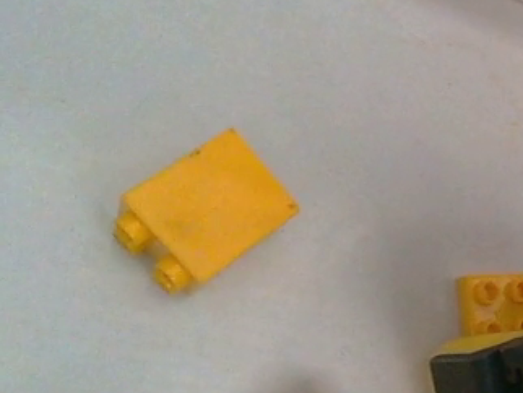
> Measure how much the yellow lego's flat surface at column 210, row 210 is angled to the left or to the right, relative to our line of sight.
right by 8°
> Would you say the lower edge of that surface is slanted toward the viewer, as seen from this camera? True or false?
true
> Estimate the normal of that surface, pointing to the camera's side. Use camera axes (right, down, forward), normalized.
[0.20, -0.23, -0.95]
